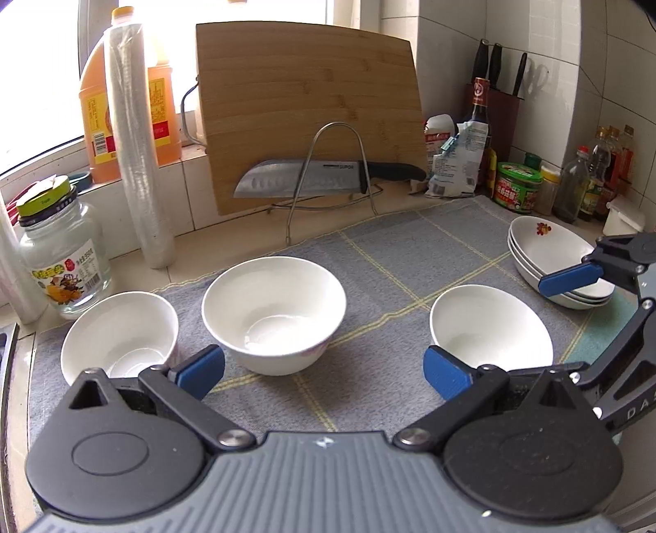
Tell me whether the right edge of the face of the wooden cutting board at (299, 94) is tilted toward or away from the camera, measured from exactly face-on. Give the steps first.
Normal (right, down, forward): [0.51, 0.22, -0.83]
Result: away from the camera
